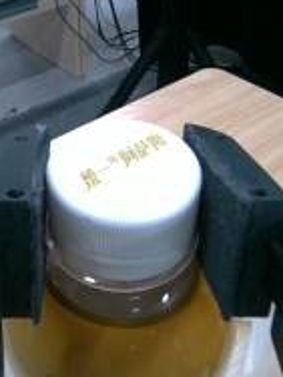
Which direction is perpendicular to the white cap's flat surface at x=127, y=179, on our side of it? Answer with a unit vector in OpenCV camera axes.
(0.08, -0.74, -0.67)
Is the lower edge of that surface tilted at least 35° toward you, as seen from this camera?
Yes
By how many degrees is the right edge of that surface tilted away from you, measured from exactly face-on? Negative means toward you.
5
